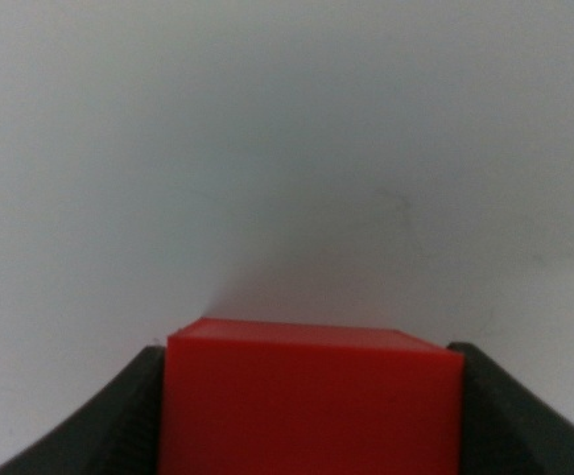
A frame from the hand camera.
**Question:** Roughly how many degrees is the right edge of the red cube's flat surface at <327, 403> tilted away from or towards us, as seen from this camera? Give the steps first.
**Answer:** Normal (right, down, forward): (0.10, -0.07, -0.99)
Result: away by 10°

